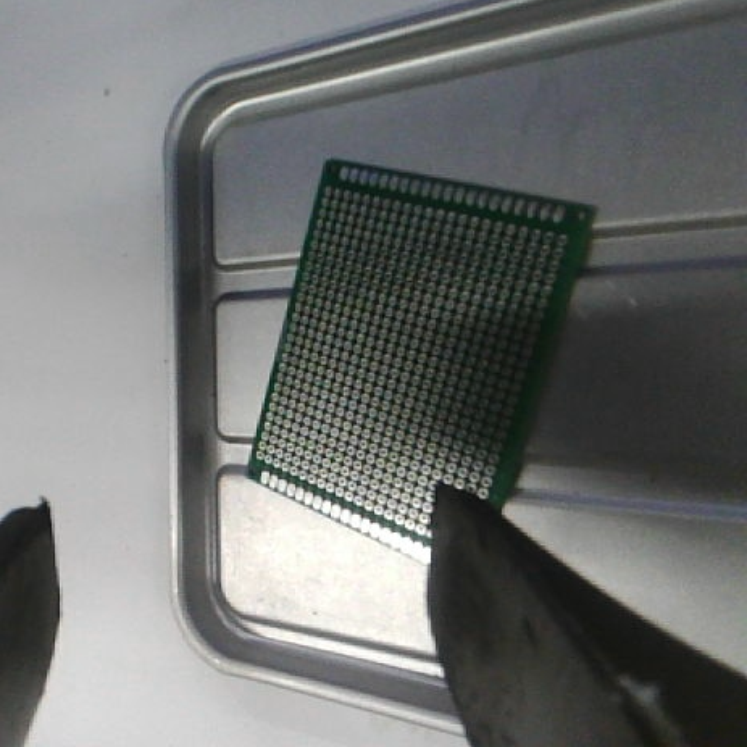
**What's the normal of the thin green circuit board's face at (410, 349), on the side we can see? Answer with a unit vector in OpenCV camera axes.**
x=-0.42, y=0.02, z=-0.91

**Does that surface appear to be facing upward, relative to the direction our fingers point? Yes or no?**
yes

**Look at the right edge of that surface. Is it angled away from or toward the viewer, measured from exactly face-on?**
toward the viewer

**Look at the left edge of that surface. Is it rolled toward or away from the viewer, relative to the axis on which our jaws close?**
away from the viewer

